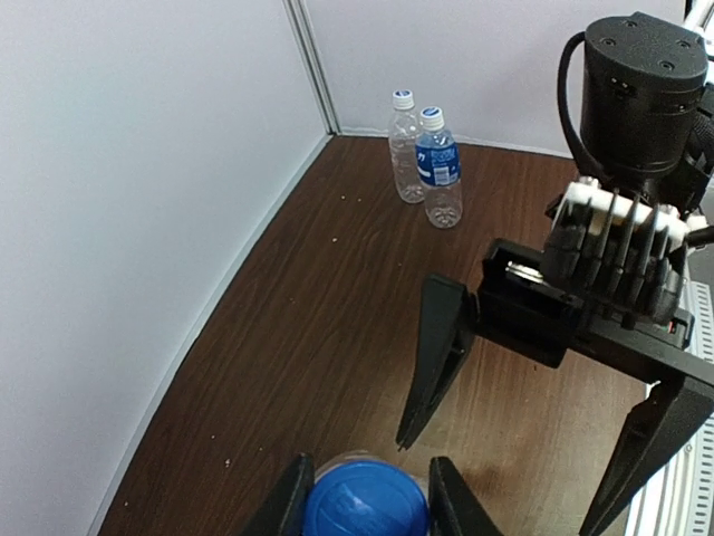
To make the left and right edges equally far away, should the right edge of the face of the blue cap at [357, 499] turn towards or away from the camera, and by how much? Turn it 5° away from the camera
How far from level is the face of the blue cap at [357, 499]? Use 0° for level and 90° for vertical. 8°
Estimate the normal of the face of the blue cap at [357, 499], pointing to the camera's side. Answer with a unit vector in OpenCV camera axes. x=-0.09, y=-0.64, z=-0.77
